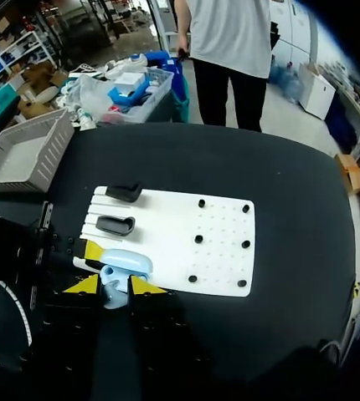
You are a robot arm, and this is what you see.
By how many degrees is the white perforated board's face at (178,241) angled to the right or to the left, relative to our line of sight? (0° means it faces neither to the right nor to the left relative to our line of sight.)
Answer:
Right by 2 degrees
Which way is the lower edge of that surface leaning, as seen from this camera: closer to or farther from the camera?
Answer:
Closer
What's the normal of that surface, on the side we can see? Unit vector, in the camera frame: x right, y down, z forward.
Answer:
[0.02, -0.44, -0.90]
